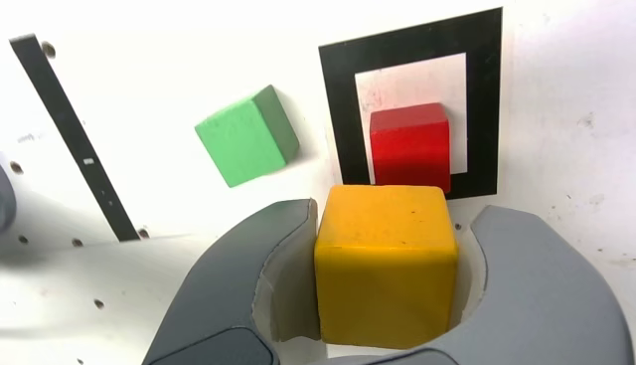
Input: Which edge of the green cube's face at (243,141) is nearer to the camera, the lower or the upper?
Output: Upper.
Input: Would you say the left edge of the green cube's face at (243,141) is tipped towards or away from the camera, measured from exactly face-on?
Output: Away.
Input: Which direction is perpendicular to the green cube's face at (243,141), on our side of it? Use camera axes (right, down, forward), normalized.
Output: [-0.11, 0.38, -0.92]
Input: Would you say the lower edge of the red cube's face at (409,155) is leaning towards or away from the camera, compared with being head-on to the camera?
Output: Away.
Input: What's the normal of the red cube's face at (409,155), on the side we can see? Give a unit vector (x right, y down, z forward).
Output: [-0.12, 0.38, -0.92]
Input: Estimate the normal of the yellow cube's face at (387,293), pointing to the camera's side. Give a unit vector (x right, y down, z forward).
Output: [-0.18, 0.33, -0.93]
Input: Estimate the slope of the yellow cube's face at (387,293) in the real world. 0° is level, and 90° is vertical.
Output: 5°.
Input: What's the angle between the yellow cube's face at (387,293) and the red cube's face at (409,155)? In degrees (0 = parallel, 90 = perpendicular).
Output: 4°.
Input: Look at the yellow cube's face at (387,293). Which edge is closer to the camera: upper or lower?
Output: Upper.
